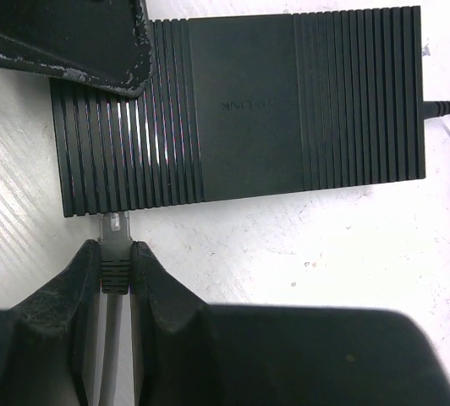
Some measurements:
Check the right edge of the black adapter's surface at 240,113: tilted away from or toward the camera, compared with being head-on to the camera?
away
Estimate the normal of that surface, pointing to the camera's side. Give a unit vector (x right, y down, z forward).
x=0.32, y=0.07, z=-0.94
